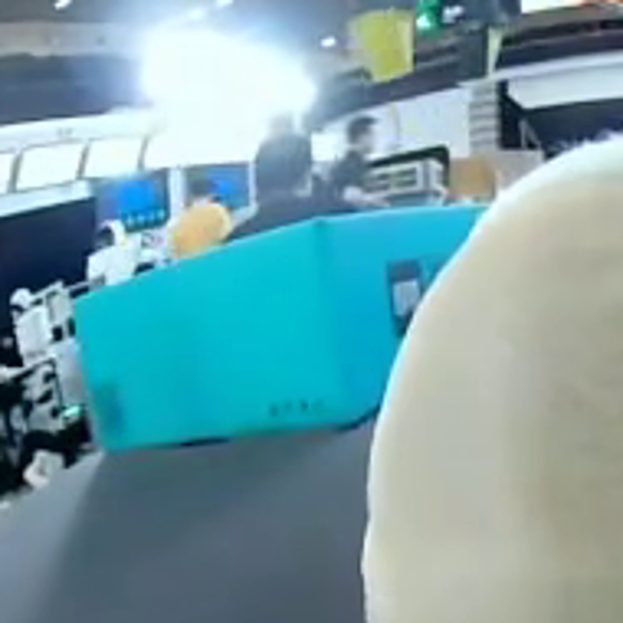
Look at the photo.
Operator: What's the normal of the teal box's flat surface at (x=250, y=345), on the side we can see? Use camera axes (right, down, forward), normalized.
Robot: [-0.56, 0.20, -0.80]
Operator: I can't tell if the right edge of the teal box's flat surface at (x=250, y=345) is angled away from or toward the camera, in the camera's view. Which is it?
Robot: Toward.
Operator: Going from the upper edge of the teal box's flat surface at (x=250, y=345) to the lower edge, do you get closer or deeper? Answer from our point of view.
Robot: Deeper.
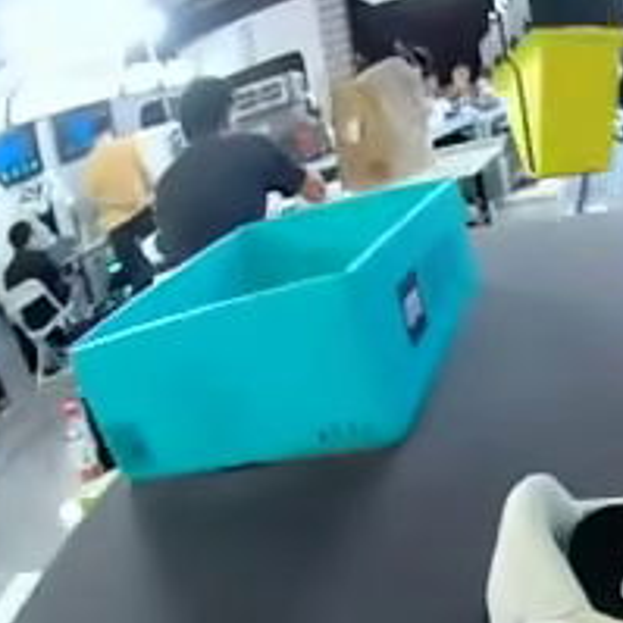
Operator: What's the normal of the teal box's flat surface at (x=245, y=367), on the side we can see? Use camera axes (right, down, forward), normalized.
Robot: [-0.36, 0.39, -0.85]
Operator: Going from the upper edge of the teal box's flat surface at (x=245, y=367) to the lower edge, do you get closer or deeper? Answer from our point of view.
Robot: Deeper.
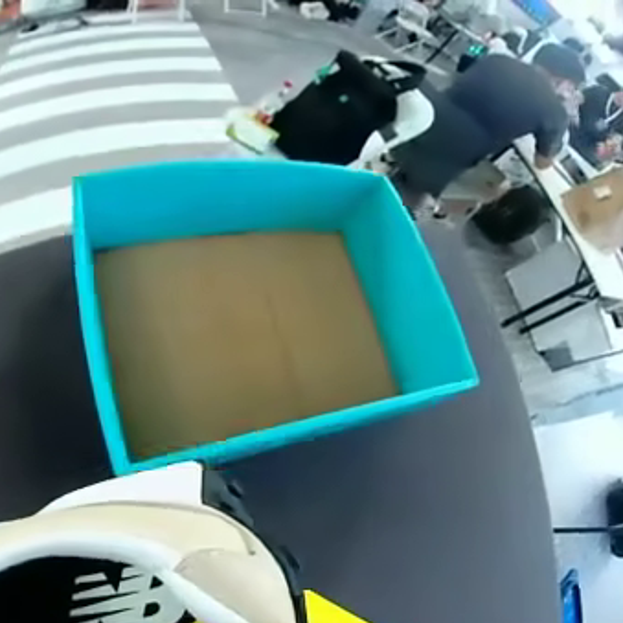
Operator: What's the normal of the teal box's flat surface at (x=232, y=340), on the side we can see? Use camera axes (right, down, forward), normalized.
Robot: [0.40, -0.44, -0.80]
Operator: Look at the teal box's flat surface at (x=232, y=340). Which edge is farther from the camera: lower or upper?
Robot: Upper.
